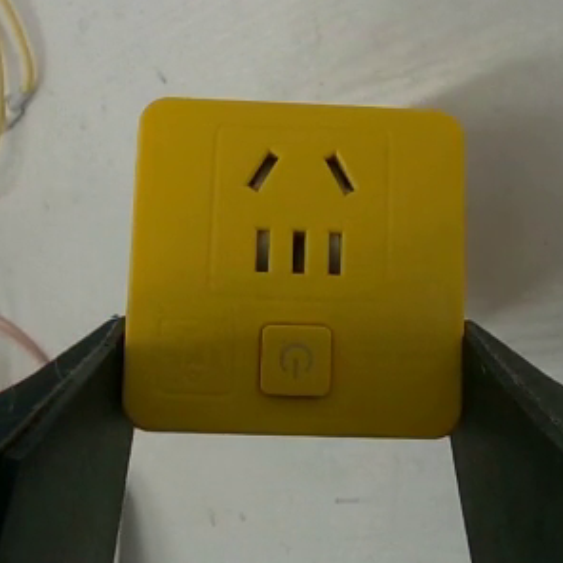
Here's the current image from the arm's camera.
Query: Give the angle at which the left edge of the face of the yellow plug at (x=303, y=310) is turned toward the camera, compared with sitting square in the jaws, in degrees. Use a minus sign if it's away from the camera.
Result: 4
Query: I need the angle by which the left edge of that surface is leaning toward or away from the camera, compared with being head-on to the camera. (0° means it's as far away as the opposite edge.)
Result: toward by 4°
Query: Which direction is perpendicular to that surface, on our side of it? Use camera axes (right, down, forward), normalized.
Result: [0.04, -0.01, -1.00]
